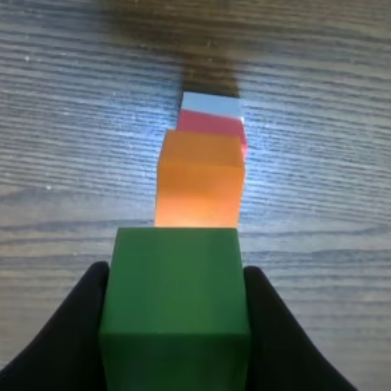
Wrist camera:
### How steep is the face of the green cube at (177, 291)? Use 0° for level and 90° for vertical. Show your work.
Normal (right, down, forward): [0.01, -0.74, -0.67]
Up: [-0.02, 0.47, -0.88]
Result: 76°.

